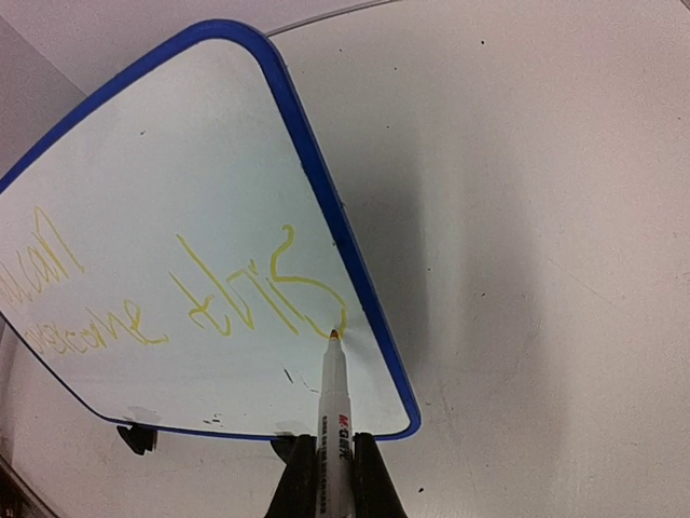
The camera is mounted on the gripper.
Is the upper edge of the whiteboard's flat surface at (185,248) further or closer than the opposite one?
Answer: closer
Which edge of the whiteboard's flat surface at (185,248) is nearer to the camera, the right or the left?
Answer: right
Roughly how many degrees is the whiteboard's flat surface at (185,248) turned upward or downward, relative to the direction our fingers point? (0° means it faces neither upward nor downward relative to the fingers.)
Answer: down by 10 degrees
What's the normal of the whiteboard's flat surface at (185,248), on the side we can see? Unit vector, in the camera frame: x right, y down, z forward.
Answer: (-0.14, 0.58, -0.80)
